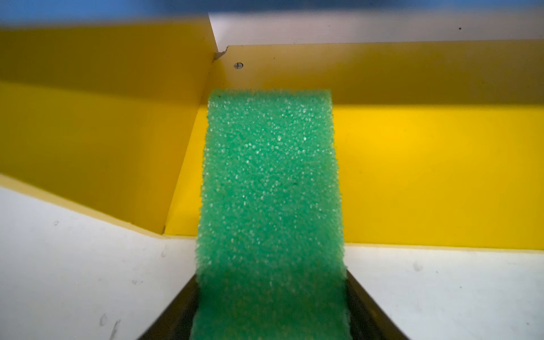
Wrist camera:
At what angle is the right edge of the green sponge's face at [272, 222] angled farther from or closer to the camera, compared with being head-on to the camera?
3 degrees farther from the camera
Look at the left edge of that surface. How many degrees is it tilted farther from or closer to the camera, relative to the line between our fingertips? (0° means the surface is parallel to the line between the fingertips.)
2 degrees closer to the camera
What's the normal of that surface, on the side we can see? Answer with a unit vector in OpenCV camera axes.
[0.06, -0.29, -0.96]
